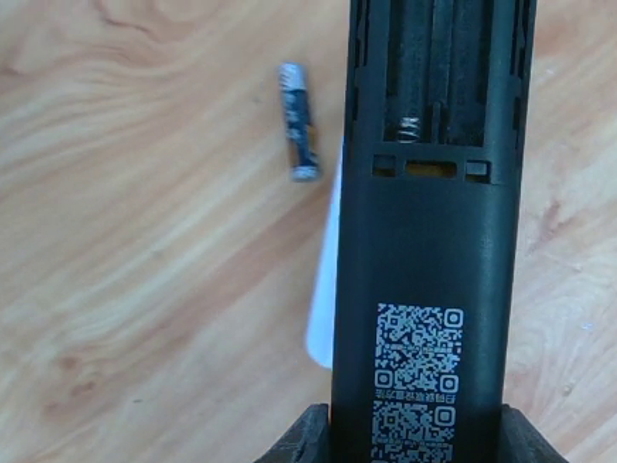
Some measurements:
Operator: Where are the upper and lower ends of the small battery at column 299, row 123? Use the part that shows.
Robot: column 289, row 62 and column 307, row 181
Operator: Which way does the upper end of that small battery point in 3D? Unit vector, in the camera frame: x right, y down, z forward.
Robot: (-0.14, -0.98, 0.12)
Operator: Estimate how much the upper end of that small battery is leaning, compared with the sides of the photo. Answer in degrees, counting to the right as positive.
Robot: -9
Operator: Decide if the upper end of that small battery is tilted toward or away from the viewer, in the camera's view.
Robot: away
